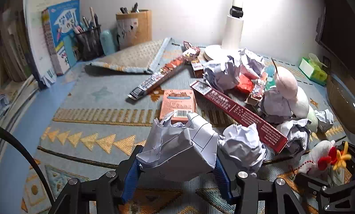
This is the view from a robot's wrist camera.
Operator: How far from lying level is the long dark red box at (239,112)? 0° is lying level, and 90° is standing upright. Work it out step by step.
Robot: Ends: left (191,82); right (284,145)
Axis, right to left (right, down, forward): (-0.54, -0.48, 0.70)
Up: (0.02, -0.72, -0.69)
Result: 9°
